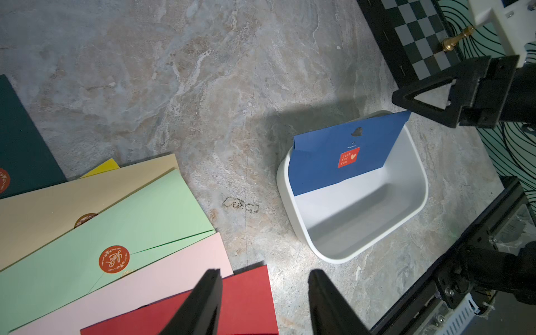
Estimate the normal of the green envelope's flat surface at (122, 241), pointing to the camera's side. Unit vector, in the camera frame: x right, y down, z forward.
[0.30, -0.13, -0.95]
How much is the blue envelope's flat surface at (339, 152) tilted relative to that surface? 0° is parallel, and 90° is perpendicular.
45 degrees.
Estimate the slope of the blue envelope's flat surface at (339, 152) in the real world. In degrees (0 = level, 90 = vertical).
47 degrees.
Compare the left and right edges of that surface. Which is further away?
Right.
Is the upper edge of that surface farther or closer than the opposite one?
Closer.
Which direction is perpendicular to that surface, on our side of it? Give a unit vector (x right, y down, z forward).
[0.40, 0.59, -0.70]
